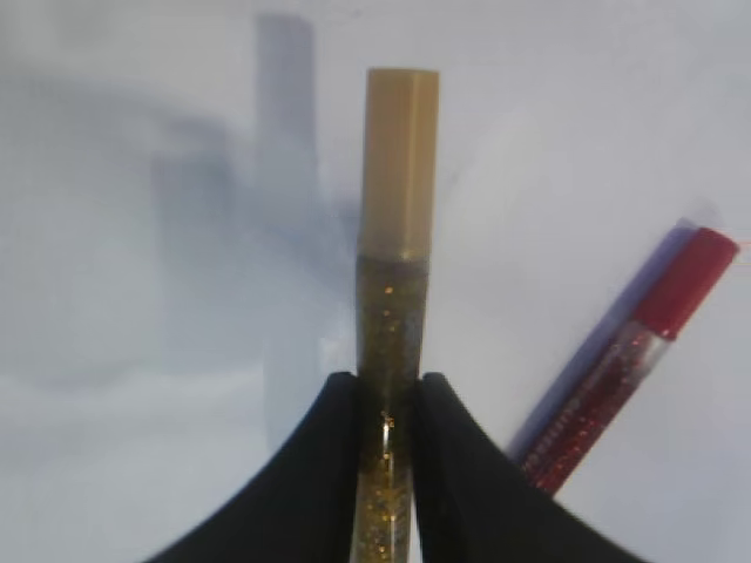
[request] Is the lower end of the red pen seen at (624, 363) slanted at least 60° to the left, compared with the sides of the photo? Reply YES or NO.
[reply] NO
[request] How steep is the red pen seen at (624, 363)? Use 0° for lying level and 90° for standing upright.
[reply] 0°
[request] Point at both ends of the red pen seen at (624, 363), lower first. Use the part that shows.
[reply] (531, 483) and (723, 237)
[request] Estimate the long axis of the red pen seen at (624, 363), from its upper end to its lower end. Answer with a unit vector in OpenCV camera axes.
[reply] (-0.53, 0.82, 0.23)
